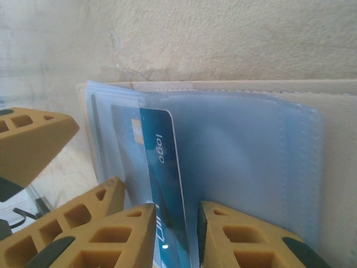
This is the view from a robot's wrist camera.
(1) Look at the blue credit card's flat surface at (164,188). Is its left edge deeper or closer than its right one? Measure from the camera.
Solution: Deeper
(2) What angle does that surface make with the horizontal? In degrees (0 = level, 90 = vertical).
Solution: 8°
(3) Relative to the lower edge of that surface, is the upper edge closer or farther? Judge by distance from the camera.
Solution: Closer
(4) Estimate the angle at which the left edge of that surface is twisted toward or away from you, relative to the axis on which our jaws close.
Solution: 37° away
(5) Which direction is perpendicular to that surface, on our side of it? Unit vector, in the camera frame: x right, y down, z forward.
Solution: [-0.61, 0.23, -0.76]
